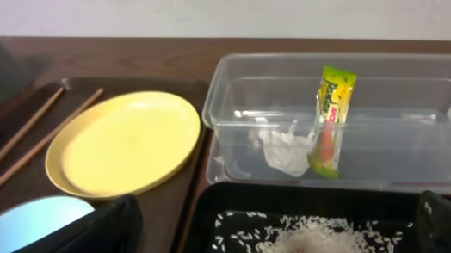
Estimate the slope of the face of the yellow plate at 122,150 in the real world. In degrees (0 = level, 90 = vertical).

1°.

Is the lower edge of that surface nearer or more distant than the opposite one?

Nearer.

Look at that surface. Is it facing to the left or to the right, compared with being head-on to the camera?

Left.

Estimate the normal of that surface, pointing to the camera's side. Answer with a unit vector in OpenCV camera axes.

(-0.12, -0.72, -0.69)

